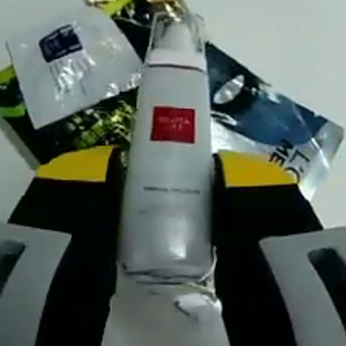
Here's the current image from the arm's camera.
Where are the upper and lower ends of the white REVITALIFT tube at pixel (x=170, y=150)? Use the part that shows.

(x=177, y=12) and (x=161, y=284)

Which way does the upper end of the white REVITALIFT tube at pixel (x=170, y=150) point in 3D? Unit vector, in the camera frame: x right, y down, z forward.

[0.04, -0.89, 0.46]

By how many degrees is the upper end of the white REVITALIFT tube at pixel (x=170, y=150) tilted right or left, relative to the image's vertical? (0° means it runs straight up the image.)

Right by 3°.

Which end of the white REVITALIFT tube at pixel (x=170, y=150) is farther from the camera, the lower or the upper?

The upper end.

